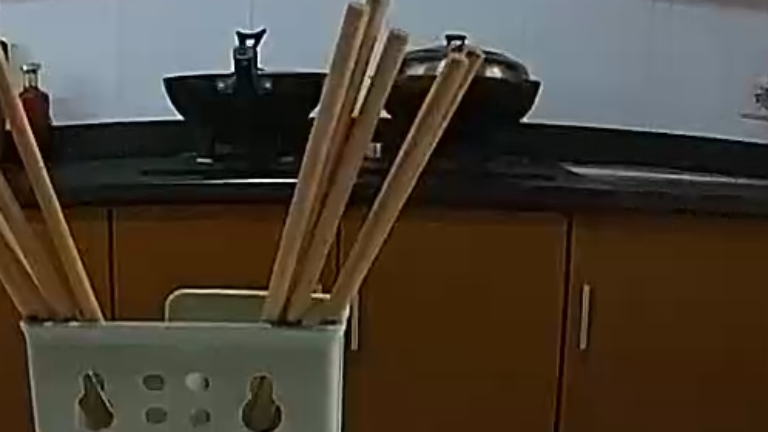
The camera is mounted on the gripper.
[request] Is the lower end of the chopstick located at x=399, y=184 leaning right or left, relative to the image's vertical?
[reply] Left.
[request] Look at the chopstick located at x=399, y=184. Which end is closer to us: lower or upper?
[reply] Upper.
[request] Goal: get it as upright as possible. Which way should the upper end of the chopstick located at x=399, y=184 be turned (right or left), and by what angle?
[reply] Turn it 24° left.
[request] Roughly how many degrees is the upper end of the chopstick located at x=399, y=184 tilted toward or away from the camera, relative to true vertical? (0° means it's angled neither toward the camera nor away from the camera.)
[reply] 16° toward.
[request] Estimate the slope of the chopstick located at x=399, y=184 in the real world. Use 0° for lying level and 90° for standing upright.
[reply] 62°.
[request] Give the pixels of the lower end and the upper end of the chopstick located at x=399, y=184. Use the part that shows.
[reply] x=330, y=321 and x=469, y=49
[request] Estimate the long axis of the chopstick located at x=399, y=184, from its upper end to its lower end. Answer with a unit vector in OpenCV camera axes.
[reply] [-0.42, 0.84, 0.34]
